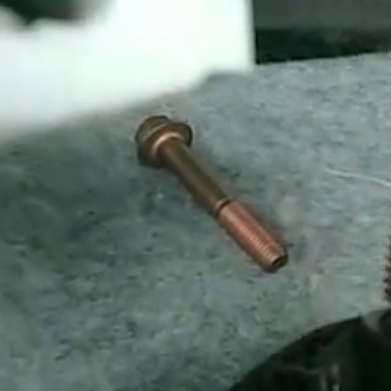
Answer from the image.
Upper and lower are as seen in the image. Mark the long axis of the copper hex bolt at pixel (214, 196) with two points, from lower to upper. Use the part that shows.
(281, 267) and (143, 121)
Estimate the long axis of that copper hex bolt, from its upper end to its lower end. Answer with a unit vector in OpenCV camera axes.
x=0.53, y=0.60, z=-0.61
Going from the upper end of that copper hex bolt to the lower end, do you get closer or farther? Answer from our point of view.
Closer.
